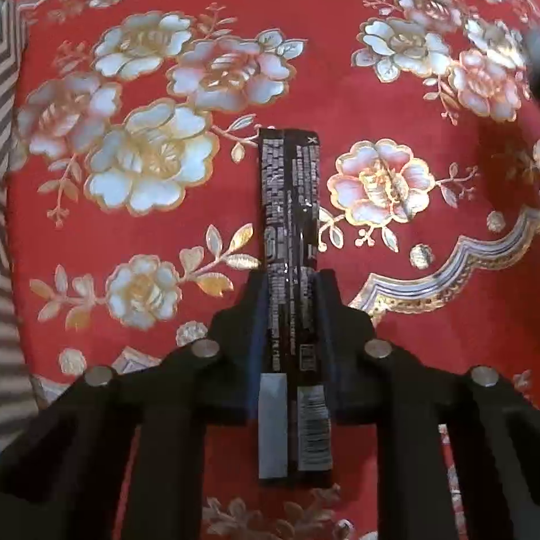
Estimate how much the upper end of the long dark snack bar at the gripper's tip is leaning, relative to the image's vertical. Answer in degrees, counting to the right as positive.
-1
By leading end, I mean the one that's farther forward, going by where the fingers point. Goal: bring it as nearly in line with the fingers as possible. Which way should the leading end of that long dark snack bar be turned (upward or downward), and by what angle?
turn it 49° downward
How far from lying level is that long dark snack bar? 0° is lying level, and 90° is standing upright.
1°
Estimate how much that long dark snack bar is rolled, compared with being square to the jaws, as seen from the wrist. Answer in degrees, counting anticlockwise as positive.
1
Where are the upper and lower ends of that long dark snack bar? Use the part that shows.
(289, 129) and (294, 485)
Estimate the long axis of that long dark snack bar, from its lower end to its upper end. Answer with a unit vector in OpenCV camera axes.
[0.01, -0.98, 0.21]
